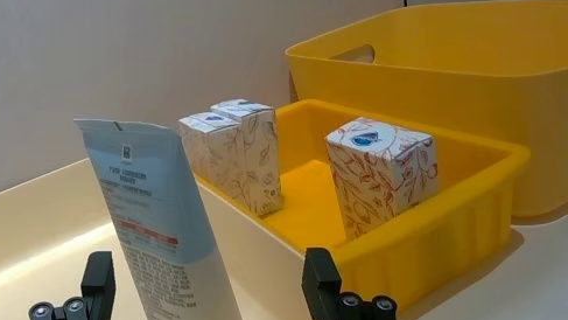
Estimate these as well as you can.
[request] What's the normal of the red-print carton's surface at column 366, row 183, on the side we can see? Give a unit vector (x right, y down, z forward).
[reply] [-0.78, 0.42, -0.46]
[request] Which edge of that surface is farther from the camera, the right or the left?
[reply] Left.
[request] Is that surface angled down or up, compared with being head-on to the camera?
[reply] Down.
